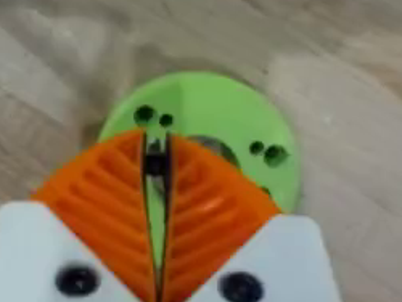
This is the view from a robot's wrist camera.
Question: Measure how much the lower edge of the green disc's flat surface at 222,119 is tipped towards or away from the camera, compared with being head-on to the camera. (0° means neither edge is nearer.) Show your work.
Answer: Normal (right, down, forward): [0.16, 0.14, -0.98]
Result: 5° away from the camera

